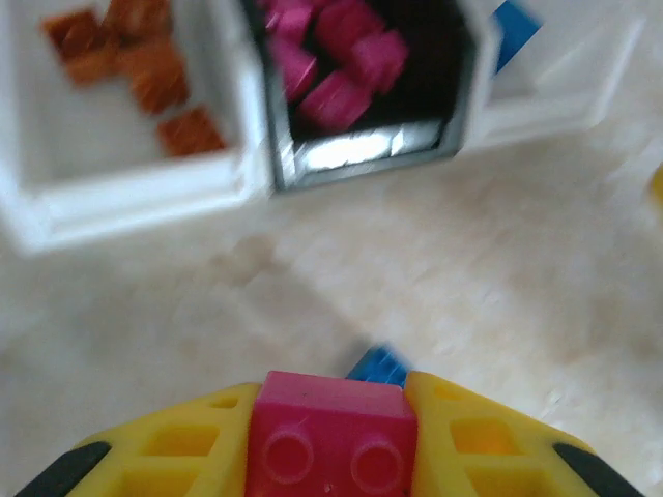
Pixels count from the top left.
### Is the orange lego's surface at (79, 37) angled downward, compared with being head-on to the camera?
Nope

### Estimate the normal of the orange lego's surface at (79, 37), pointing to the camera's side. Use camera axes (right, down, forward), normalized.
x=0.25, y=-0.17, z=-0.95

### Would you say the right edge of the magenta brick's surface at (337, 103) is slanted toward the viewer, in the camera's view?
Nope

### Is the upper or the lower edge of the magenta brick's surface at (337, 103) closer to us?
Lower

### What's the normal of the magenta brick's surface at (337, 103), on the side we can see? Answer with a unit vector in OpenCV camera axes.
x=0.29, y=-0.20, z=-0.94

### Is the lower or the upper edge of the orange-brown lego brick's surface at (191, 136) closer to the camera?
Lower

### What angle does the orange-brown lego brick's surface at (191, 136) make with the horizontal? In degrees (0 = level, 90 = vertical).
6°

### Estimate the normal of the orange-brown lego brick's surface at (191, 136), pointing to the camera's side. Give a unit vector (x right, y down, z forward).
x=0.13, y=-0.23, z=-0.97

